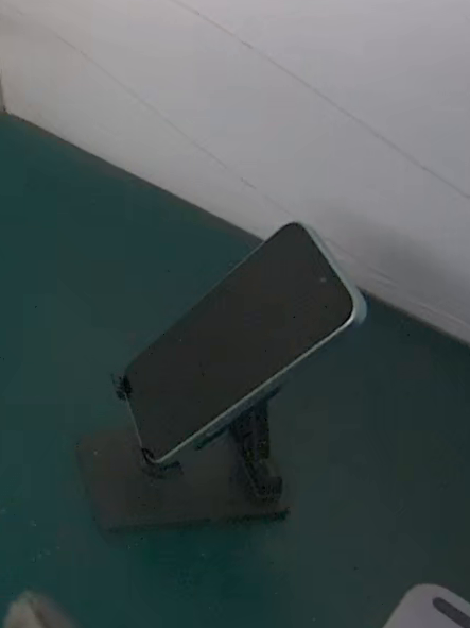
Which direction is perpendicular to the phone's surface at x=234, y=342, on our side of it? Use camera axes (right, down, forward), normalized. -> [-0.69, -0.29, -0.67]
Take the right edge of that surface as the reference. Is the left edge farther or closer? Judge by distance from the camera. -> farther
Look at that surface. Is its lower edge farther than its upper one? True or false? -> false
